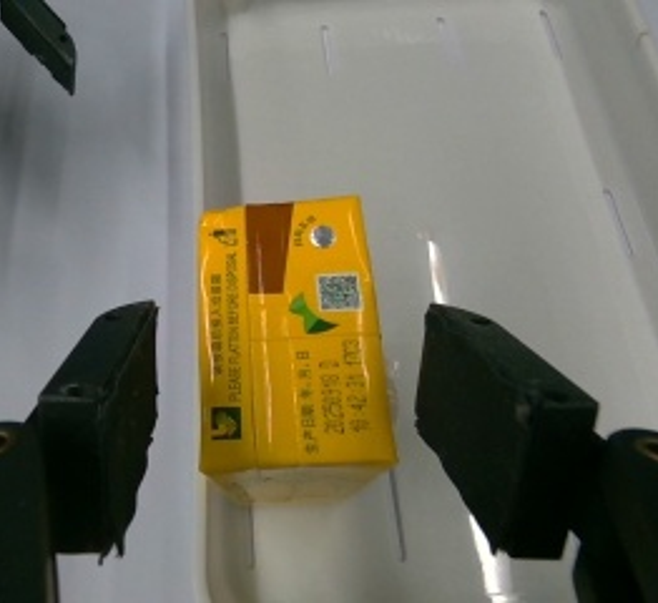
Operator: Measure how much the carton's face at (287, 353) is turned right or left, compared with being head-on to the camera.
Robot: 1° right
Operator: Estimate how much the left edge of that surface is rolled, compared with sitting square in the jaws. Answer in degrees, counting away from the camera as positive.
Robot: 5
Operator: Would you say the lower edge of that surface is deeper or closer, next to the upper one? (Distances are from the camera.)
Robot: closer
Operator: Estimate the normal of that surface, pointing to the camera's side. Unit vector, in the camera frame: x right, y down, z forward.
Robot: x=0.08, y=-0.41, z=-0.91
